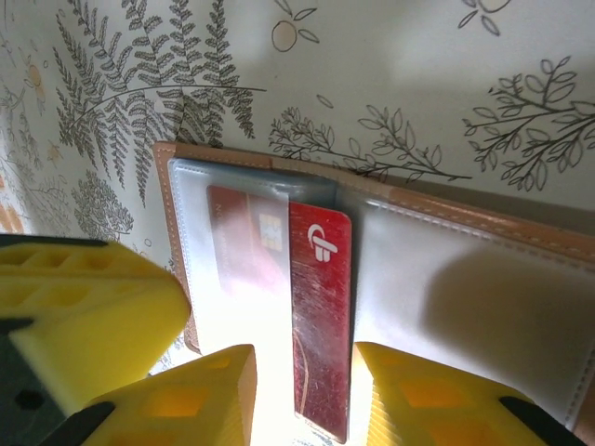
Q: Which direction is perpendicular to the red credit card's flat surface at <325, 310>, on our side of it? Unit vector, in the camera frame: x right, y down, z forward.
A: [-0.56, 0.35, -0.75]
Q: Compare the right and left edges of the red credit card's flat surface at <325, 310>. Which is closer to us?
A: The right edge
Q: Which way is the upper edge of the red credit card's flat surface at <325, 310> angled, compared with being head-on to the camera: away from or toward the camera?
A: Toward the camera
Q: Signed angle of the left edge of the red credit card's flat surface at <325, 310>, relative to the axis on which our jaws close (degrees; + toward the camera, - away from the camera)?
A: -34
